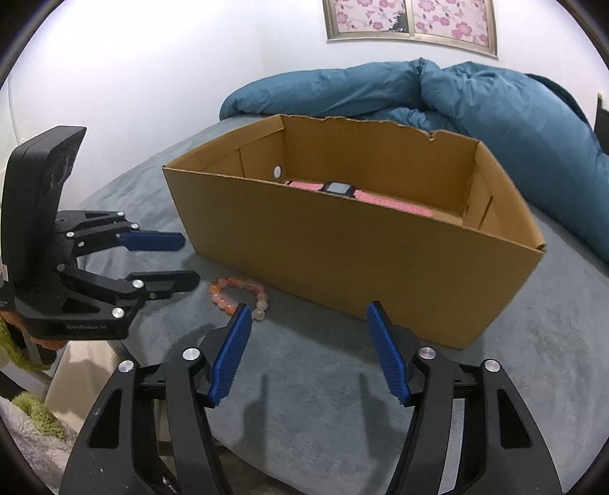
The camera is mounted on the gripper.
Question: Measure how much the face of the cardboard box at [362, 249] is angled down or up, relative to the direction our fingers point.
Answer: Down by 32°.

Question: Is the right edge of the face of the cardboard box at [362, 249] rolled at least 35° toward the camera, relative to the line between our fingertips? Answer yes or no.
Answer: No.

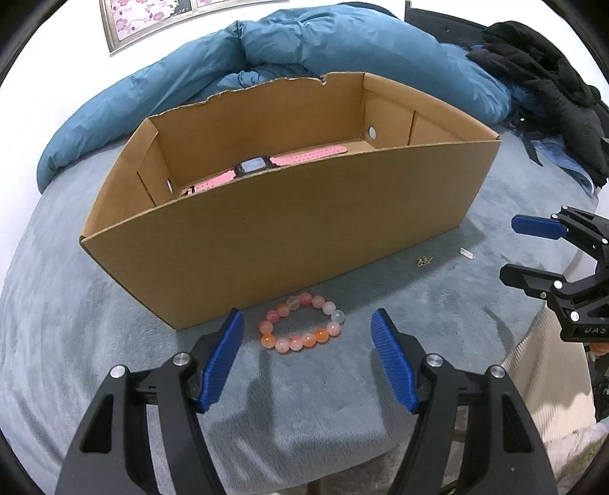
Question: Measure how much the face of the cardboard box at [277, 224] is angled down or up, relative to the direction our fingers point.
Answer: Down by 39°.

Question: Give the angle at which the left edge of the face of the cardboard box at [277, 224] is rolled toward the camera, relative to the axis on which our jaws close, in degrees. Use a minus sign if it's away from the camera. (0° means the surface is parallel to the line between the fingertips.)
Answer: 21

